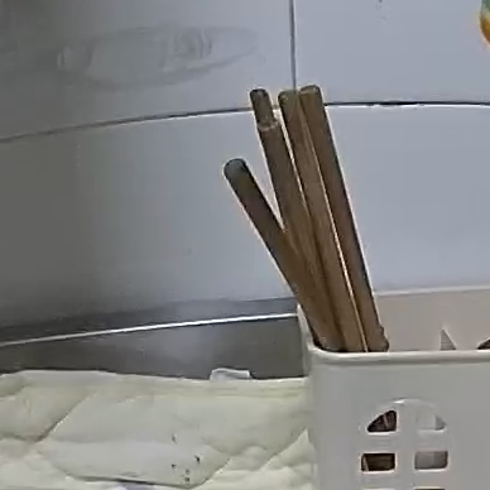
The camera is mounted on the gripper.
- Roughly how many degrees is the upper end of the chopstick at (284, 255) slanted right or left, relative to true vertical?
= 23 degrees left
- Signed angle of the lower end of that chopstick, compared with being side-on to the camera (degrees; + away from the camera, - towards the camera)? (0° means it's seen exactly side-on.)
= 35
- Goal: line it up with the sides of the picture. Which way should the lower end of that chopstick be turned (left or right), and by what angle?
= Turn it 29 degrees left
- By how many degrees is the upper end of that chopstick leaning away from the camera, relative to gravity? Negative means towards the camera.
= -20
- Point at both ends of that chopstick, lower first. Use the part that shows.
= (336, 349) and (231, 161)
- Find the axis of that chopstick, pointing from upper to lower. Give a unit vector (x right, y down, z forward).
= (0.43, 0.73, 0.53)
